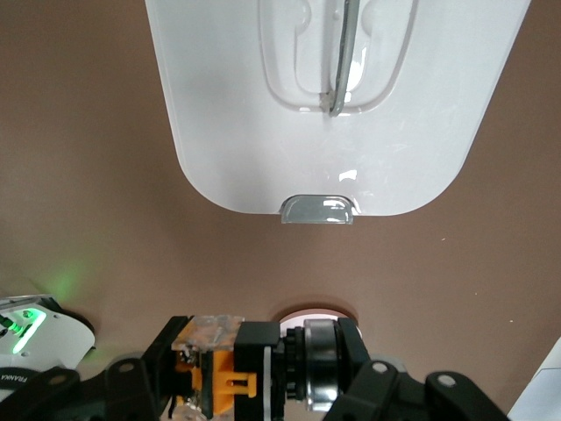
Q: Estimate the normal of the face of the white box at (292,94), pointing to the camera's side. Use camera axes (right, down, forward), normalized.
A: (-0.01, 0.59, -0.81)
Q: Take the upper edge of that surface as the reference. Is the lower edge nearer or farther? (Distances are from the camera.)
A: Farther.
